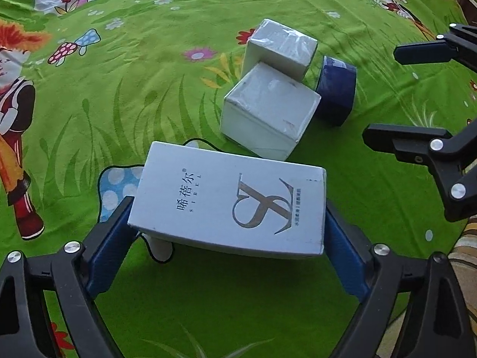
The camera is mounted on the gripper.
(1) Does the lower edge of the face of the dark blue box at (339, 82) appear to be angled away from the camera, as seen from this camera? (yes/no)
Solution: No
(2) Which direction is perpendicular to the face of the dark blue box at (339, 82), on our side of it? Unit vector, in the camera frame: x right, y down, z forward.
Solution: (0.02, -0.31, -0.95)
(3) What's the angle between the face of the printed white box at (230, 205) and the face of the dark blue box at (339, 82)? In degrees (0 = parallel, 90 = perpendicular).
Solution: 4°
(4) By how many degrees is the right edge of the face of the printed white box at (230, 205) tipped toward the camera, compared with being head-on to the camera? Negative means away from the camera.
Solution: -2
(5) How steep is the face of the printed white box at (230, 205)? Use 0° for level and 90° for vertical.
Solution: 3°
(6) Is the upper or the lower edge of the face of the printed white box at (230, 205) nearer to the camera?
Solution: Lower
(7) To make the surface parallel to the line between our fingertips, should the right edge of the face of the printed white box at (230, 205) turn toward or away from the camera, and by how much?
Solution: Turn it toward the camera by 1°
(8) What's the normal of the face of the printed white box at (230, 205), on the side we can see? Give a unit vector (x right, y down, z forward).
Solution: (0.07, -0.36, -0.93)
